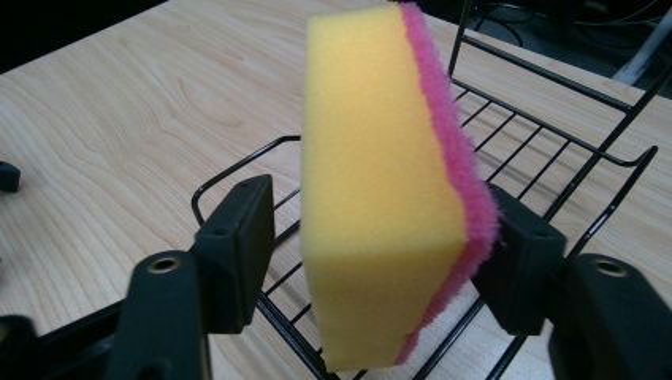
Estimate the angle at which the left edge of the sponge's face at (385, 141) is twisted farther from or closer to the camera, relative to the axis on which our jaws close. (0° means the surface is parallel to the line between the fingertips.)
Farther by 6 degrees.

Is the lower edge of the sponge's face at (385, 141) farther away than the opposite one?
No.

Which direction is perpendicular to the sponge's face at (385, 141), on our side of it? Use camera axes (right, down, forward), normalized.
(-0.09, -0.58, -0.81)

